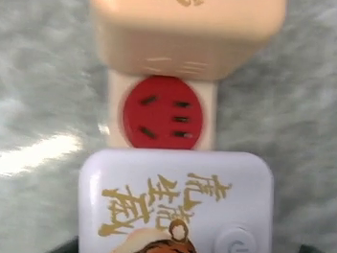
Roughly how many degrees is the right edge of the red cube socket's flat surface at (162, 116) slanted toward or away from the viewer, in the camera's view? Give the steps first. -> Normal (right, down, forward): (0.13, -0.11, -0.99)
Result: Away from the viewer by 7 degrees
